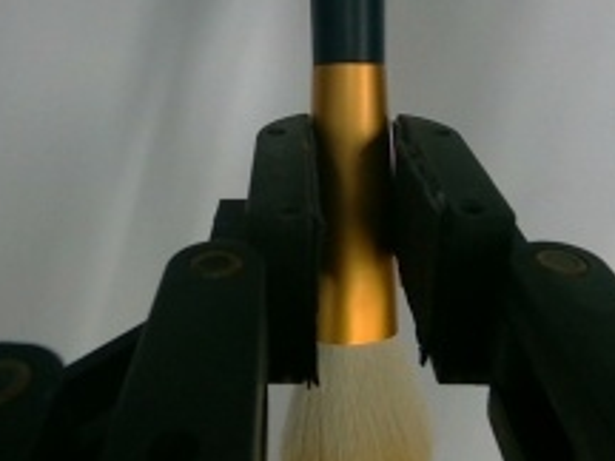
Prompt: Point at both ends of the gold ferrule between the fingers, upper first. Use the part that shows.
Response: x=351, y=63 and x=358, y=343

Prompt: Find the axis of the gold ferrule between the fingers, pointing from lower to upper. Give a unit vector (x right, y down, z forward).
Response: x=-0.02, y=-0.99, z=-0.14

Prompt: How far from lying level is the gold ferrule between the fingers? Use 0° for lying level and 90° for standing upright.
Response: 9°

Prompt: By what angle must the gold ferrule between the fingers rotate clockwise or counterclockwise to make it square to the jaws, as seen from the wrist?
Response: turn it clockwise by 2°

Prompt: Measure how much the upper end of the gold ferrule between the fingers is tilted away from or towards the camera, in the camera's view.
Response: towards the camera by 6°

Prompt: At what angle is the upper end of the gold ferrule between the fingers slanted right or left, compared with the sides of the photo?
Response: left by 1°

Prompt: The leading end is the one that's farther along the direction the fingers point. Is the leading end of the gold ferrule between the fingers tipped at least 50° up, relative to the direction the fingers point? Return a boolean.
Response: true

